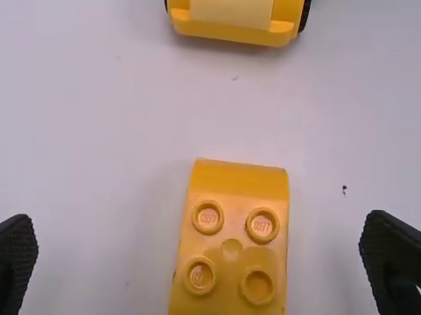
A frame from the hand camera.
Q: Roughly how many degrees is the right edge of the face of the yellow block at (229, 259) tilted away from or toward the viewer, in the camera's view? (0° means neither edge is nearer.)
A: 0 deg
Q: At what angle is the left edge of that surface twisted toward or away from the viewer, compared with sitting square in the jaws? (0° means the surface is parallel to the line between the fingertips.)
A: 5 deg away
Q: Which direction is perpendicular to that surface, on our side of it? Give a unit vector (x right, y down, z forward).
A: x=-0.05, y=-0.28, z=-0.96
